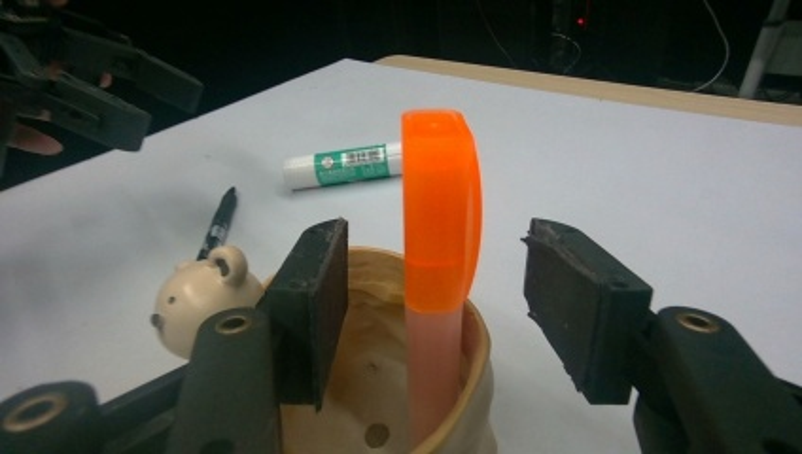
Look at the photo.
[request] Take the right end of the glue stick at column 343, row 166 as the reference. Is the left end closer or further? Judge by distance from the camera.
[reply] further
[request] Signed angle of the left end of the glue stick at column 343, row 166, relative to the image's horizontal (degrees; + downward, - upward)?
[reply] 8
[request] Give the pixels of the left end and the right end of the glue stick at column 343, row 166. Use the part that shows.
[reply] column 283, row 175 and column 402, row 158
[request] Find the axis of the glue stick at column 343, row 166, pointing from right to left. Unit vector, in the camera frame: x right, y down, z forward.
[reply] (-0.99, 0.13, 0.07)
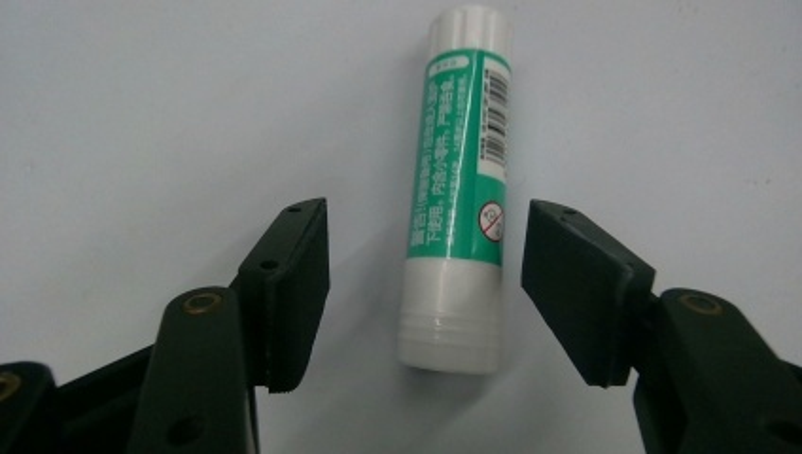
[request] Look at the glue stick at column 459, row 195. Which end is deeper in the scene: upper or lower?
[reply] upper
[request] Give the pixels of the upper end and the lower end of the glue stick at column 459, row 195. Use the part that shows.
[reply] column 472, row 6 and column 447, row 371
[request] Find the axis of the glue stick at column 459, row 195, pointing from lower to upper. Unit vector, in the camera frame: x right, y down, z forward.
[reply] (0.10, -0.98, 0.19)
